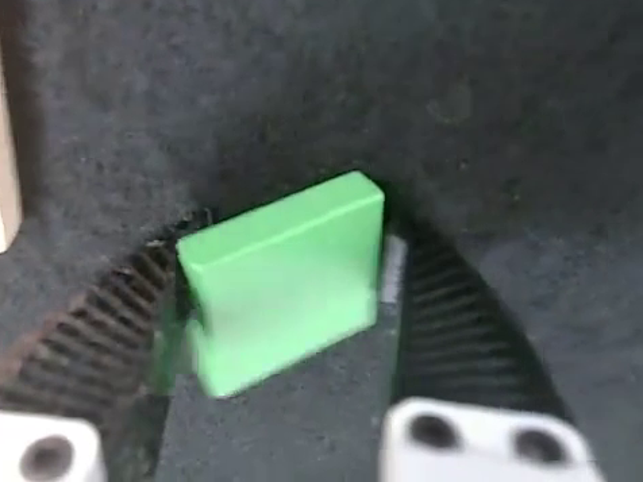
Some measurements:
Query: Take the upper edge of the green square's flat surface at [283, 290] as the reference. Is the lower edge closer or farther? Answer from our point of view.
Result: Farther
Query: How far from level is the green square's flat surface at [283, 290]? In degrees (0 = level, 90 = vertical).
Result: 22°
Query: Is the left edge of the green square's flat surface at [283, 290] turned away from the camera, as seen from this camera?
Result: No
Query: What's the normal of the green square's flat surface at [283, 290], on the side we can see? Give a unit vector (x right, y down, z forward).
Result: x=0.40, y=0.63, z=-0.66
